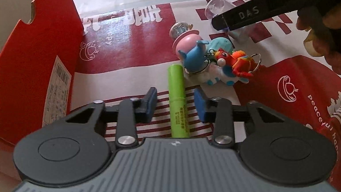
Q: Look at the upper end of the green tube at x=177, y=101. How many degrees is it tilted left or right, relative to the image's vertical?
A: left by 4°
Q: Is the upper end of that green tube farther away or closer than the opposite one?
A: farther away
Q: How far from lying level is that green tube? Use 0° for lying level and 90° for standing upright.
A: 2°
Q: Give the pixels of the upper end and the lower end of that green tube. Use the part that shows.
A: x=174, y=64 and x=180, y=138
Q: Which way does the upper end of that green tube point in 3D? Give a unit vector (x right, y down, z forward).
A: x=-0.04, y=-0.91, z=0.42
